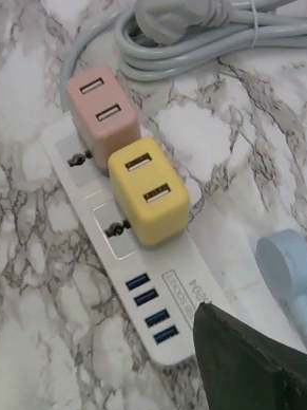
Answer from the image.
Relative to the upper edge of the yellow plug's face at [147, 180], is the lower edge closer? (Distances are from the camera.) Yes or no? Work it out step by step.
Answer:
Normal (right, down, forward): (-0.05, -0.35, -0.94)
Result: Yes
